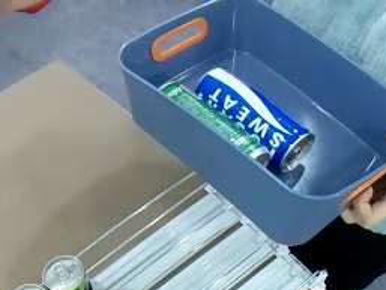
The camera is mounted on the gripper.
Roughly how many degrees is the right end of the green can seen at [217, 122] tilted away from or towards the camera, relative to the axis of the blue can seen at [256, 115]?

6° away from the camera

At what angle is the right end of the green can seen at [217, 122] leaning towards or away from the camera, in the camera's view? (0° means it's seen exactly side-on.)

21° towards the camera

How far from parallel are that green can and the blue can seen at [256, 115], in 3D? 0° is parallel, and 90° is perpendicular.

6°

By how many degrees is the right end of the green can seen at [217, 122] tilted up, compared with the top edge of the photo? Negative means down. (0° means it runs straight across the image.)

-36

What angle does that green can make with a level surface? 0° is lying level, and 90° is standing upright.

4°

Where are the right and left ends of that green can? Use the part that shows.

[270, 161] and [164, 84]

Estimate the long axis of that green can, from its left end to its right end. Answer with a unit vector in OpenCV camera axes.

x=0.74, y=0.57, z=-0.36

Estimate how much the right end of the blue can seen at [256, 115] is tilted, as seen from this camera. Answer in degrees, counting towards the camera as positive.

24

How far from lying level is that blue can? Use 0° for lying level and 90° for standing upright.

1°

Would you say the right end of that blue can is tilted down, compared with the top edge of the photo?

yes

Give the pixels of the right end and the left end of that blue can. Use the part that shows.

[307, 156] and [204, 75]

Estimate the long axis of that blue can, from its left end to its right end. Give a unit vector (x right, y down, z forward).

x=0.68, y=0.58, z=-0.45

